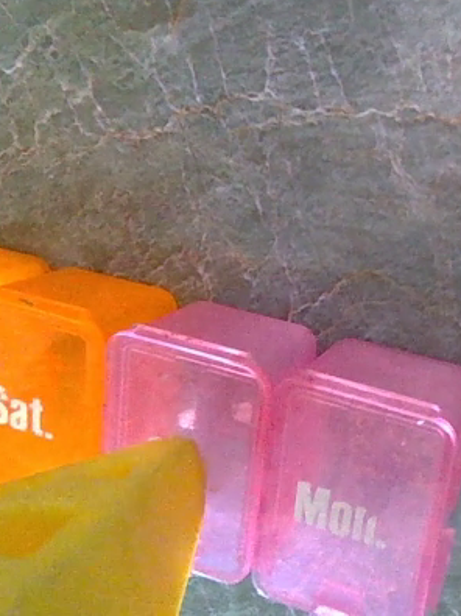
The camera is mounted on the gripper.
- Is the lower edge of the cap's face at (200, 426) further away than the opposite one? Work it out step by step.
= Normal (right, down, forward): x=-0.49, y=0.24, z=-0.83
Result: yes
